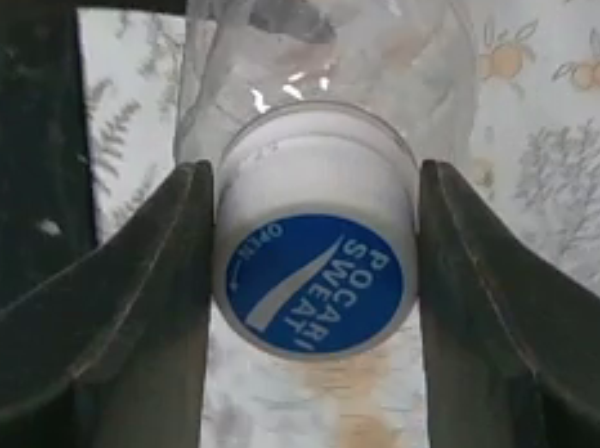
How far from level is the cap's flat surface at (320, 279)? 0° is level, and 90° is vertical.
40 degrees

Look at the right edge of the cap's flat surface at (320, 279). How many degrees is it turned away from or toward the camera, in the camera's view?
1 degree toward

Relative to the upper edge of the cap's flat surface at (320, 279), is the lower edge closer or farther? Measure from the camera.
farther

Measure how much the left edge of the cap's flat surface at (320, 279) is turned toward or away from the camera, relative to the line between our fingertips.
0 degrees

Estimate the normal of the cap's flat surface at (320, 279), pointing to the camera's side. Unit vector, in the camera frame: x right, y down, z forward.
[-0.04, 0.53, -0.85]

